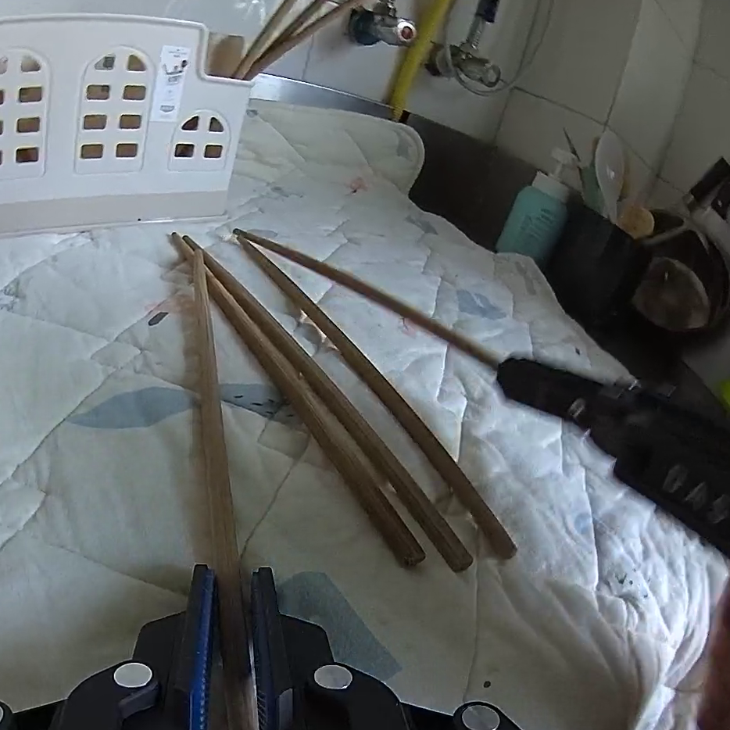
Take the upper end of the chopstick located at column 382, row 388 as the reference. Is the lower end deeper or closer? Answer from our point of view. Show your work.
Ends: lower column 512, row 556; upper column 235, row 234
Axis, upper to lower (right, down, forward): (0.54, 0.61, -0.58)
Result: closer
